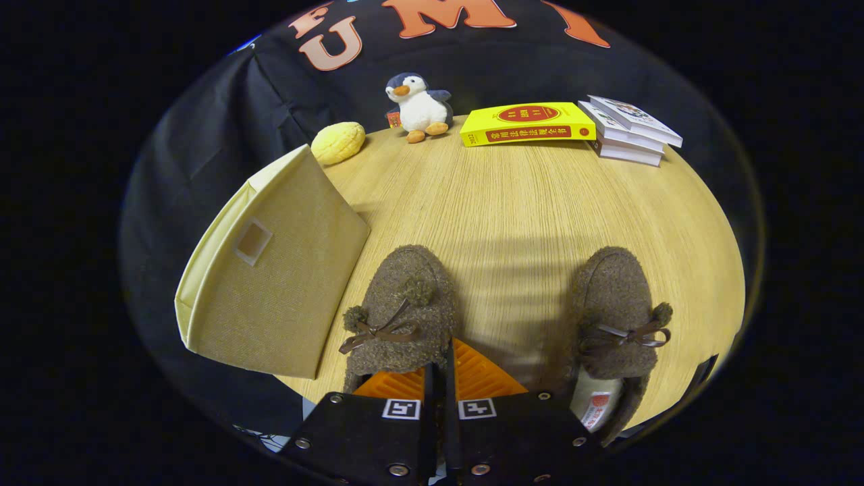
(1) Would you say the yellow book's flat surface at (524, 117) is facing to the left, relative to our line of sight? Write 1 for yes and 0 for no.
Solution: 1
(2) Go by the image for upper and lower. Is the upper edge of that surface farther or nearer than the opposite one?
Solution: Farther.
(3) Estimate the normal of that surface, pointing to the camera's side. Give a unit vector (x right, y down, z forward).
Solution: x=-0.41, y=-0.55, z=-0.73
